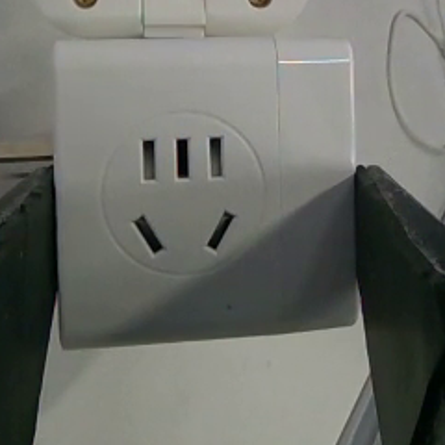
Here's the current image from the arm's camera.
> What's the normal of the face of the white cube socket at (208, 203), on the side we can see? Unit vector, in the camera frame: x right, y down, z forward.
[0.12, 0.20, -0.97]
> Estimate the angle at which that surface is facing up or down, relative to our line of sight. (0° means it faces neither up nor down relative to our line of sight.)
10 deg down
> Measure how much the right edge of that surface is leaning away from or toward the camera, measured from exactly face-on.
6 deg away from the camera
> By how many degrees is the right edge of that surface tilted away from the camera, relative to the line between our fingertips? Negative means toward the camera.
9
